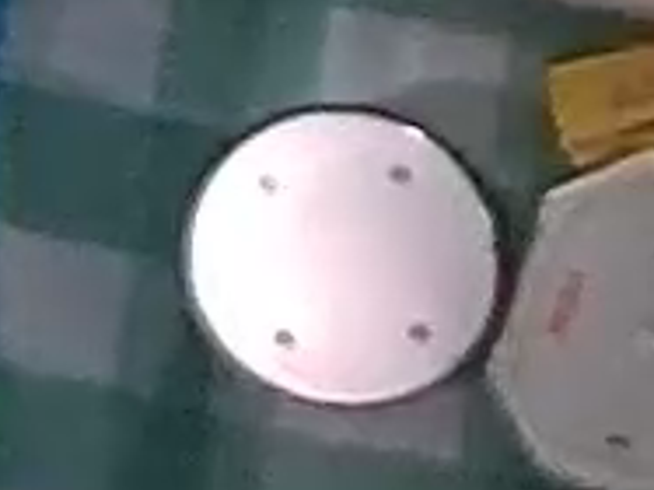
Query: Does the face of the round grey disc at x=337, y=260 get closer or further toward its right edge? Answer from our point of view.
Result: Closer
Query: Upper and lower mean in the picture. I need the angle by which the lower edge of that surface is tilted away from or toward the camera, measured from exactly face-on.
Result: 1° away from the camera
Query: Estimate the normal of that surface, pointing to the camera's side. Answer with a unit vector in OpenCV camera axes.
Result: x=-0.22, y=0.02, z=-0.97
